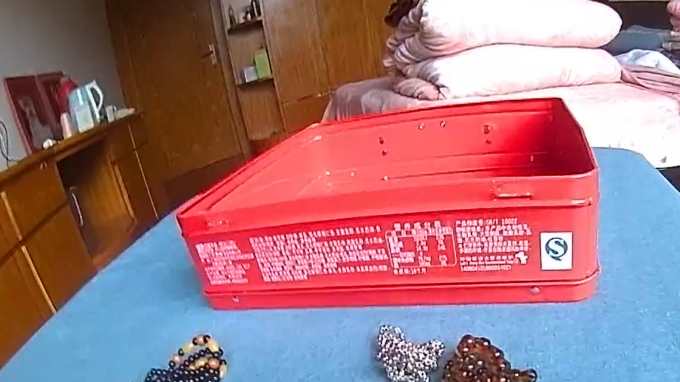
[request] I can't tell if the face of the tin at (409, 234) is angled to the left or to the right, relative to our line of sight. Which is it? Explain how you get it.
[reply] Normal (right, down, forward): (-0.35, 0.34, -0.87)
Result: to the left
